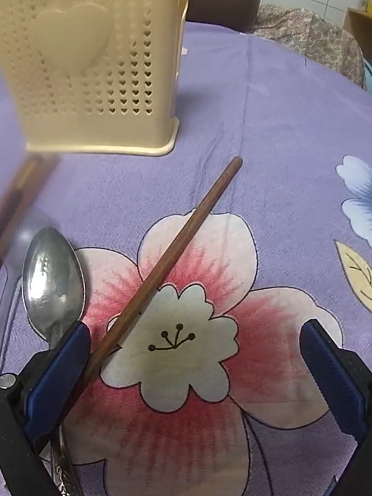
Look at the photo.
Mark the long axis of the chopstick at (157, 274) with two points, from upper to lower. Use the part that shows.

(241, 158) and (76, 390)

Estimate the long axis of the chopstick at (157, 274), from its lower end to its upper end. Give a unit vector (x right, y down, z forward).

x=0.49, y=-0.71, z=0.51

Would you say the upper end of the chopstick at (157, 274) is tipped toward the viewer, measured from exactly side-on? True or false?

false

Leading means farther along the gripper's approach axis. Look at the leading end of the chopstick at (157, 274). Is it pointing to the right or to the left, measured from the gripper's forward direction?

to the right

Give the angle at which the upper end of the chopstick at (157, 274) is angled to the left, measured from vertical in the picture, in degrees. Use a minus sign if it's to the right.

-35

